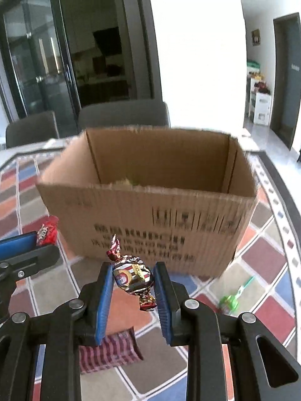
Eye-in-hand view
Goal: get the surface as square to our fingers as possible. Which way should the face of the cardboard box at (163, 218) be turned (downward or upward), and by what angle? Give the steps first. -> Normal (right, down, forward): [-0.21, 0.67, -0.71]
Fingers: [-0.09, -0.18, 0.98]
Result: turn it up by 34 deg
